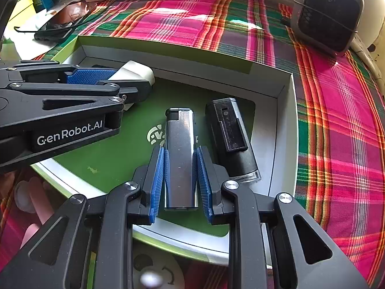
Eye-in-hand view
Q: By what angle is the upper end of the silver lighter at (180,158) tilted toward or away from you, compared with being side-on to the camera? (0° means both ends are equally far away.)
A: 22° away
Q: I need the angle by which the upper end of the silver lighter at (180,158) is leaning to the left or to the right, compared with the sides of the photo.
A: 1° right
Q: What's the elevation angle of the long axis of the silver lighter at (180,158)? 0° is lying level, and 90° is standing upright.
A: 0°
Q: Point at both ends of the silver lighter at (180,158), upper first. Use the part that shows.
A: (180,108) and (179,209)
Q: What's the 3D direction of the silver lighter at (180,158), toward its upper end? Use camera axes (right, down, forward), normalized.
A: x=-0.02, y=-0.91, z=0.41
